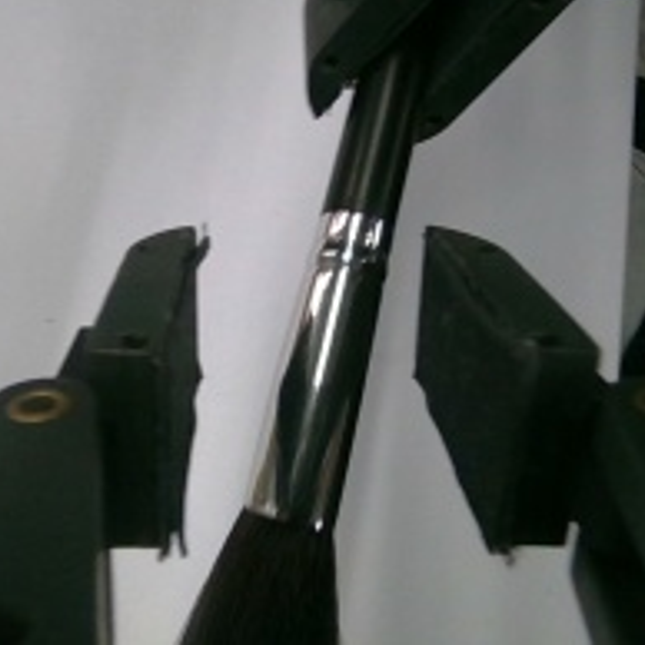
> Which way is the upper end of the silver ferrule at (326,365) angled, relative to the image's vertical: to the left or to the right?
Right
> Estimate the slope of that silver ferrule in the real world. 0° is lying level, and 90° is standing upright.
2 deg
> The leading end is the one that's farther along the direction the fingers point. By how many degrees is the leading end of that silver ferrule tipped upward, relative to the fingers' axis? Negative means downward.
54
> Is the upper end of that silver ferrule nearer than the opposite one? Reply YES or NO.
NO
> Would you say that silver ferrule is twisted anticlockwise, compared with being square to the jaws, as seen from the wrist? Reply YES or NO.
NO
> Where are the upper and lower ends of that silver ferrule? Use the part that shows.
(360,214) and (290,523)
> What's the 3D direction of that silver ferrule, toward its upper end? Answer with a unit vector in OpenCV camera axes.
(0.22, -0.95, 0.23)
